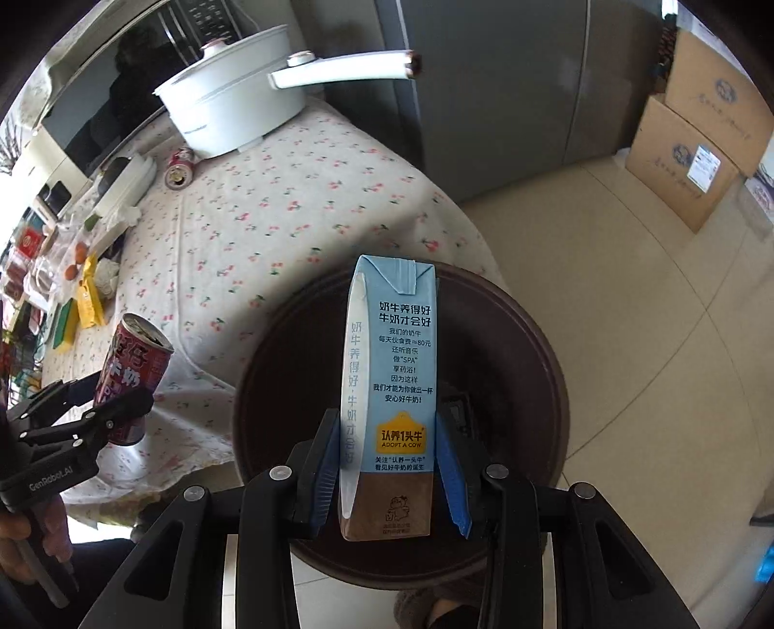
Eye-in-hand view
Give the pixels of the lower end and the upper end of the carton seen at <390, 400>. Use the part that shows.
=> <392, 543> and <388, 255>
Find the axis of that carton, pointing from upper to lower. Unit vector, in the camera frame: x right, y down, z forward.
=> (0.01, 0.93, -0.36)
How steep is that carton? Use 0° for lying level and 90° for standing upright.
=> 3 degrees.
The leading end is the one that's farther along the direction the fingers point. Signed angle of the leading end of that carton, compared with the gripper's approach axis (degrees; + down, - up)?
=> -59
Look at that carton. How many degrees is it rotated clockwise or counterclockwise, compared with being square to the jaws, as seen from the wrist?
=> Counterclockwise by 1 degree.
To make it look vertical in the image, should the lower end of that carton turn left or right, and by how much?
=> Turn it left by 1 degree.
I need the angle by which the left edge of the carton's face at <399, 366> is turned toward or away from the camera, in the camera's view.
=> Toward the camera by 15 degrees.
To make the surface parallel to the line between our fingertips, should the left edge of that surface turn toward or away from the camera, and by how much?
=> Turn it away from the camera by 13 degrees.
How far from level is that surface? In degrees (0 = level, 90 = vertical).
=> 22 degrees.
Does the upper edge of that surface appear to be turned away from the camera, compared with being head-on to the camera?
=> Yes.
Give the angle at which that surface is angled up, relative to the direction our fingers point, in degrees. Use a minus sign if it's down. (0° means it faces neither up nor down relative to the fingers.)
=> 33
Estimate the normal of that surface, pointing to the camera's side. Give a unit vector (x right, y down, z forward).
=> (0.22, -0.38, -0.90)
